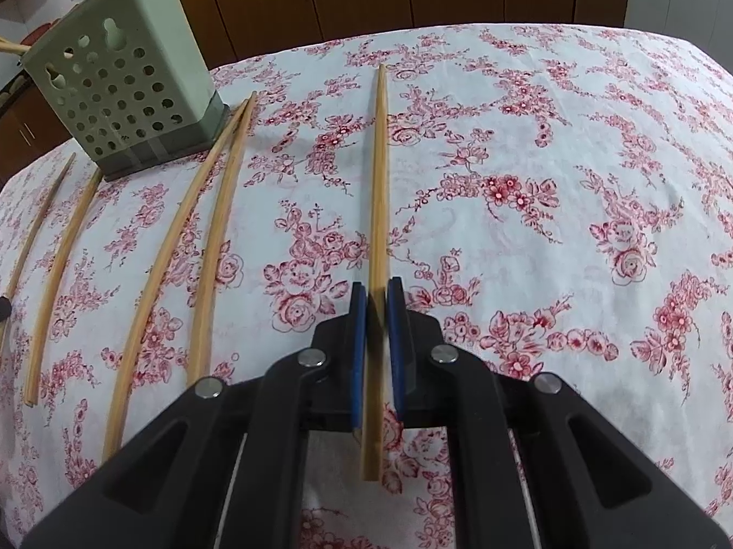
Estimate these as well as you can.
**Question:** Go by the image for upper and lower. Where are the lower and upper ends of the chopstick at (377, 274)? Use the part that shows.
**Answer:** (371, 480) and (383, 64)

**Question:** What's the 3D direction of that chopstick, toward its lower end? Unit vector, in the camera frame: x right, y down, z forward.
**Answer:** x=-0.04, y=0.88, z=-0.48

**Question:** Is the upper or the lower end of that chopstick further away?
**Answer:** the upper end

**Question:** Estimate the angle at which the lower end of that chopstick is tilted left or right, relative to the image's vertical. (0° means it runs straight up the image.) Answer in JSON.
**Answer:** {"direction": "left", "degrees": 2}

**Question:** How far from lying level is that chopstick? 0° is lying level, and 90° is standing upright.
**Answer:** 0°

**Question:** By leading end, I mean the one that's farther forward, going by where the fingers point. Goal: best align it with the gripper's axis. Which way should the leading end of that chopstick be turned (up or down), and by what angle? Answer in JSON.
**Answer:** {"turn": "down", "degrees": 36}

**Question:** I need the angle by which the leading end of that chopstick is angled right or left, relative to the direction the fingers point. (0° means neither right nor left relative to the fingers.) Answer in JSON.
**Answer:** {"direction": "right", "degrees": 2}

